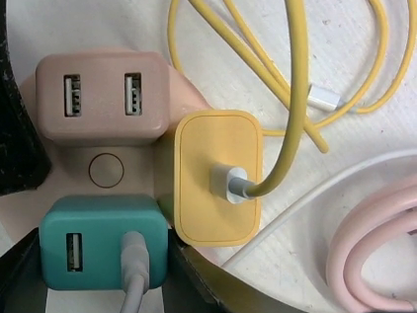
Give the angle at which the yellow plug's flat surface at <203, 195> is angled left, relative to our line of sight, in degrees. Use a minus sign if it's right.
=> -14
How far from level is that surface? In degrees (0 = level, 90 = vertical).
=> 2°
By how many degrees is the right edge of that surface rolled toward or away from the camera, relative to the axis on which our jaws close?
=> away from the camera by 1°
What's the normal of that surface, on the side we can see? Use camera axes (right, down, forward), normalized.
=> (0.26, 0.01, -0.97)
